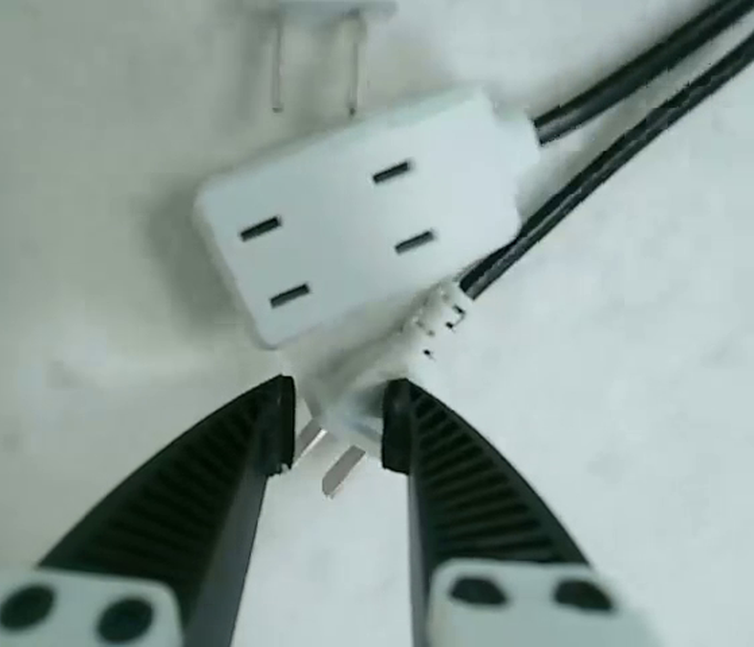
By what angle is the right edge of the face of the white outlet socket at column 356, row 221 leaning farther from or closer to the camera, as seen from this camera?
farther from the camera by 4°
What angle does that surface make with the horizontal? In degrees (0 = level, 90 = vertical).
2°
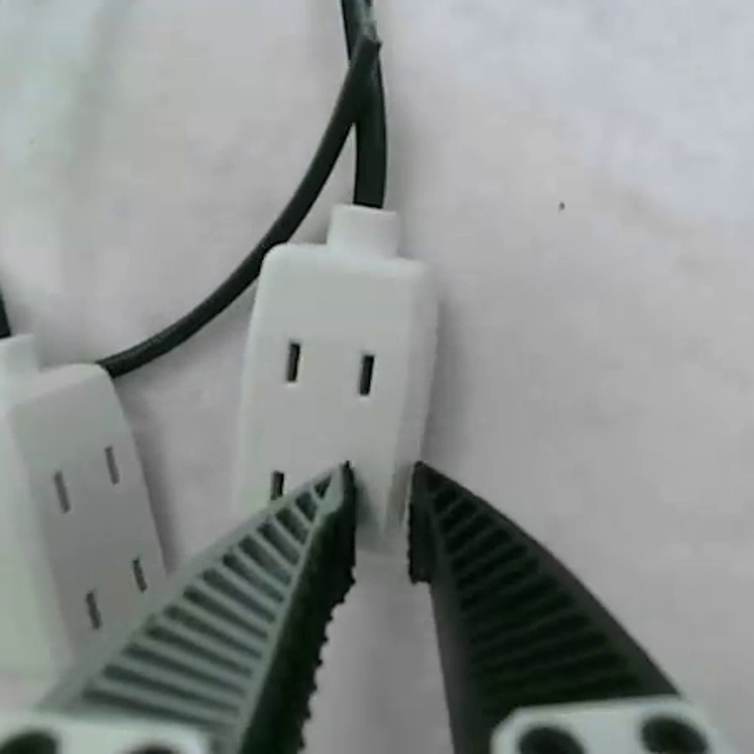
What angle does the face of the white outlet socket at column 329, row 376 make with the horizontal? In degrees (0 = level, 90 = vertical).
2°
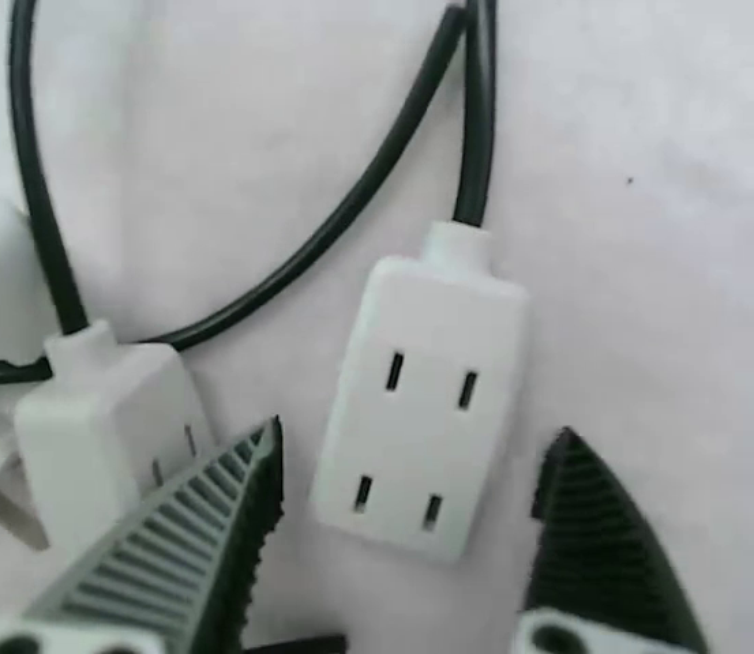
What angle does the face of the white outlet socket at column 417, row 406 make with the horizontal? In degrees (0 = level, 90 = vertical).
3°
